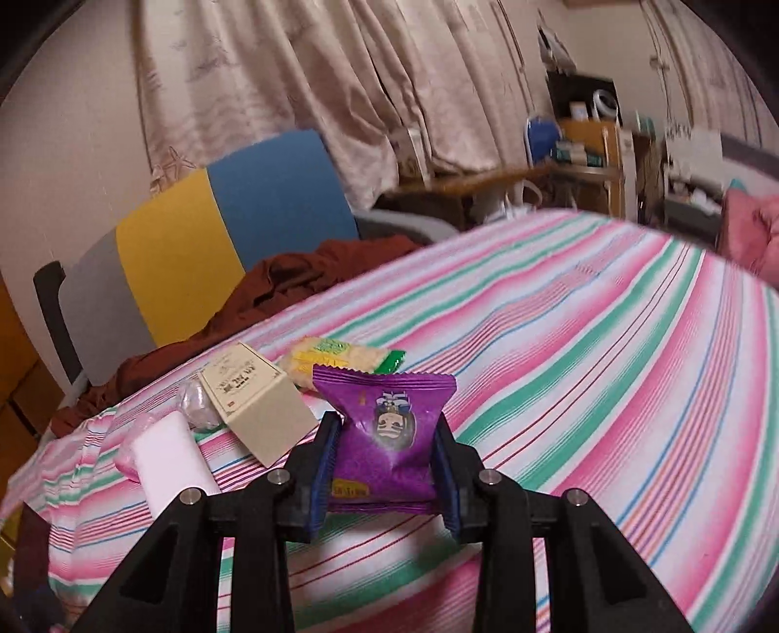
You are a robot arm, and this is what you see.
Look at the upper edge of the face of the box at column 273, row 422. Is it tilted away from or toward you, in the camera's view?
toward me
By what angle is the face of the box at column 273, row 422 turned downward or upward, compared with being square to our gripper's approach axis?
0 degrees
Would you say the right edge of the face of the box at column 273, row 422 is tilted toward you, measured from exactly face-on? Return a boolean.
false
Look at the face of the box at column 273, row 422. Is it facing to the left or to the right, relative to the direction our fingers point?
to the right
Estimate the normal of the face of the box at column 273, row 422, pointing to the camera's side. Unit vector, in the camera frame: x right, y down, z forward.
x=0.71, y=0.14, z=-0.69
